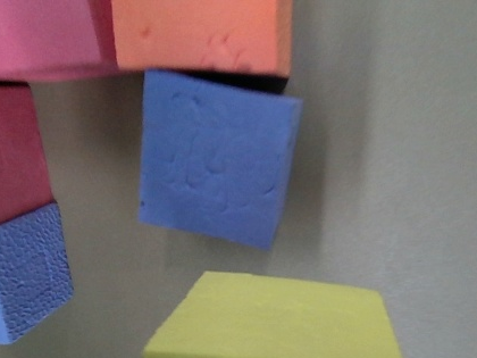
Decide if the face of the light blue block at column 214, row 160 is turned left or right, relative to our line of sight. Left.
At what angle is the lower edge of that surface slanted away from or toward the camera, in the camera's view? 9° away from the camera.
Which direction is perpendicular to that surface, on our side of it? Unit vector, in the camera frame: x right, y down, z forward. (-0.20, 0.19, -0.96)
